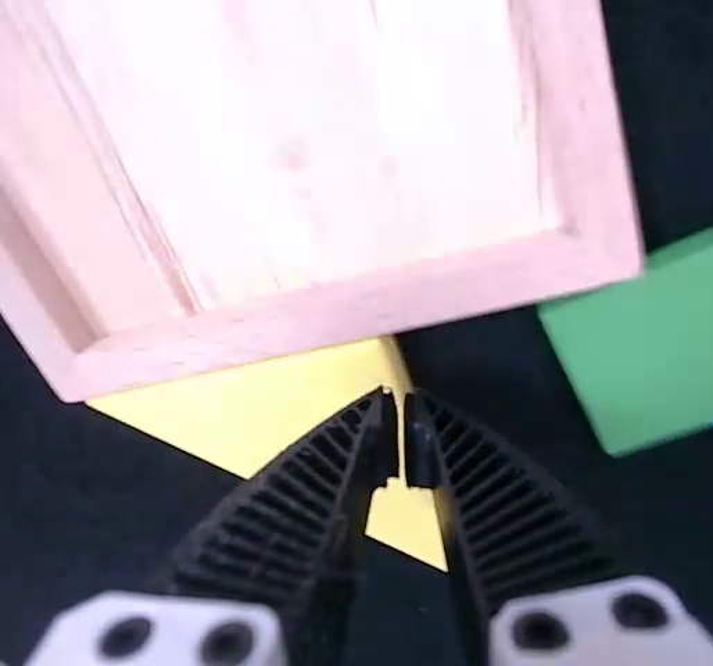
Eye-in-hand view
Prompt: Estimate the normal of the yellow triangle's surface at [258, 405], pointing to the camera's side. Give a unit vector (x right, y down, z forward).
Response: [-0.15, 0.52, -0.84]

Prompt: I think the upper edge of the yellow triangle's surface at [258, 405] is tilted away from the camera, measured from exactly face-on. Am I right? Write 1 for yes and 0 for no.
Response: 0

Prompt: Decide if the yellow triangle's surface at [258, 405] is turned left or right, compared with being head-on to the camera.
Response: left

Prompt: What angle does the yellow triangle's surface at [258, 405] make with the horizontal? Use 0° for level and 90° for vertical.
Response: 1 deg

